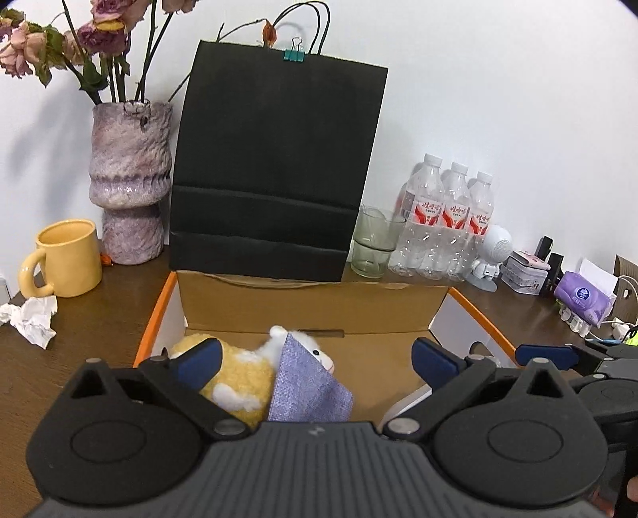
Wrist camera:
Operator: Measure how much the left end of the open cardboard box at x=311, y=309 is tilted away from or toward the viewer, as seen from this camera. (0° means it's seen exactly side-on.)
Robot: Toward by 17 degrees
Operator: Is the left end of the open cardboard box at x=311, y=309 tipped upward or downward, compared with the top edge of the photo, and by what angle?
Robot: 0 degrees
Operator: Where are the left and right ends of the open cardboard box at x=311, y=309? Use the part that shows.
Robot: x=175, y=306 and x=448, y=306
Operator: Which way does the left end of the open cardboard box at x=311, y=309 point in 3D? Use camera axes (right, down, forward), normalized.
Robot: (-0.97, -0.04, -0.26)
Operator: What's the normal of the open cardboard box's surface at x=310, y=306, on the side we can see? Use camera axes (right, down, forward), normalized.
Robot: (0.22, 0.43, -0.88)
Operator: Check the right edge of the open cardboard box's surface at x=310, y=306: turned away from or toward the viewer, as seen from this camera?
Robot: Away
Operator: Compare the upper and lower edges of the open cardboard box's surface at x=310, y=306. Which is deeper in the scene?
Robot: Lower
